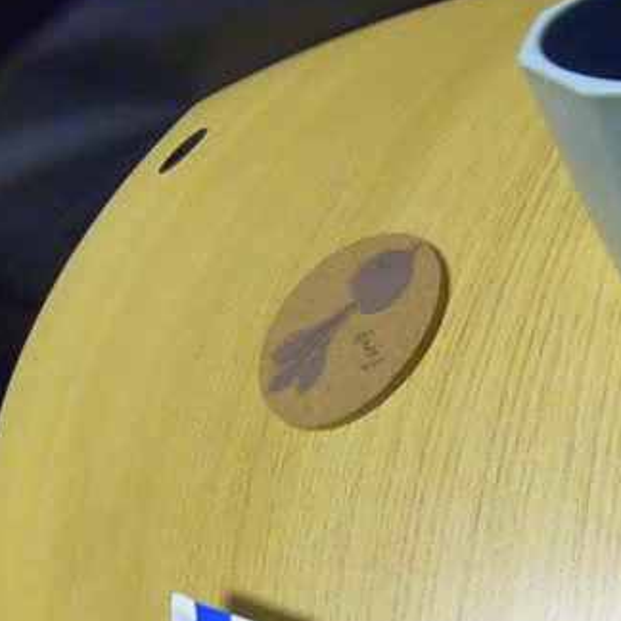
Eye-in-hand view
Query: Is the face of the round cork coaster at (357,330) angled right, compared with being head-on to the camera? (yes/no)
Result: no
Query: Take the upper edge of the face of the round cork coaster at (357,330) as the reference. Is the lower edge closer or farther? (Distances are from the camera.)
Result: closer
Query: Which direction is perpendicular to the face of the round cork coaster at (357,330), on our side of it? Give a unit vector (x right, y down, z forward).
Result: [-0.64, -0.49, -0.59]
